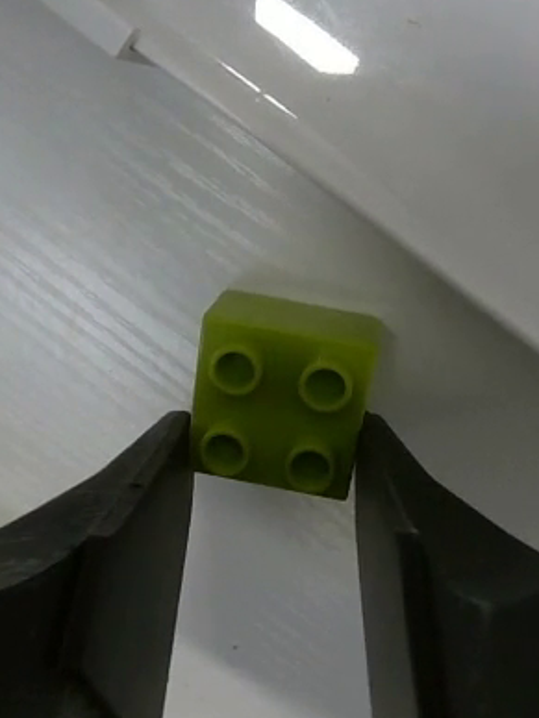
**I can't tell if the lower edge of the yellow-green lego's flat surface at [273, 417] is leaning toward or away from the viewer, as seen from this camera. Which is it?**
Away

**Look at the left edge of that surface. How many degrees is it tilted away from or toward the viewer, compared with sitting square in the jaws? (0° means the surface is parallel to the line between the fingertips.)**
5° away

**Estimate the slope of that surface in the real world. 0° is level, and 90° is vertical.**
3°

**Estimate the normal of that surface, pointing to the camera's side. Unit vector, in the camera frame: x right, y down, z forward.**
x=-0.13, y=0.32, z=-0.94

